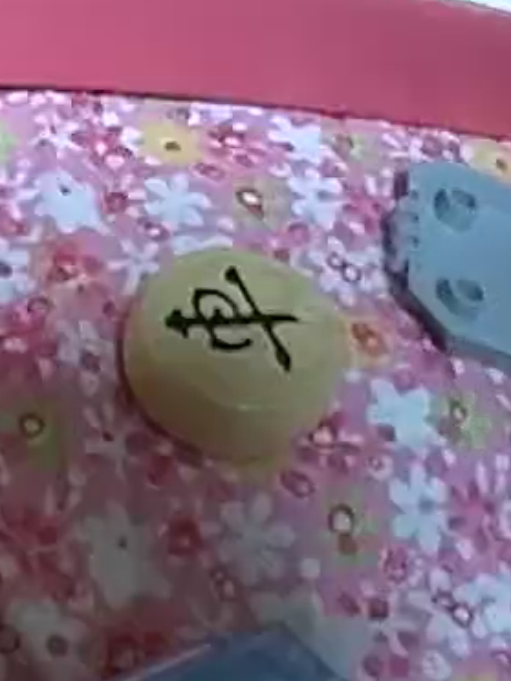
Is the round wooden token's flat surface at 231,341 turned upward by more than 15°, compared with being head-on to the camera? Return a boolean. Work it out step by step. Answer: Normal (right, down, forward): x=0.24, y=-0.59, z=-0.77
Result: true
